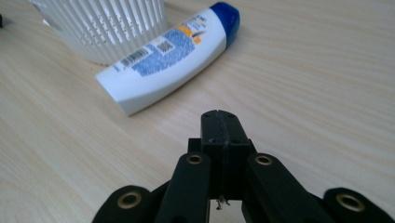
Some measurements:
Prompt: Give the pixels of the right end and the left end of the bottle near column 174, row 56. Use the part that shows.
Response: column 237, row 11 and column 114, row 101

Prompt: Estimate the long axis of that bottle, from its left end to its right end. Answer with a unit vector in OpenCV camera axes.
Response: x=0.71, y=-0.63, z=0.31

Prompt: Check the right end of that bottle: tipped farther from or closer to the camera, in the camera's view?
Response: farther

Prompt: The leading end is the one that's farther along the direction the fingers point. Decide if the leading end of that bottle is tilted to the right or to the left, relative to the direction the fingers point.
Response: right

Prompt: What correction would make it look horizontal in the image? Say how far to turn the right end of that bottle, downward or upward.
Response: turn it 36° down

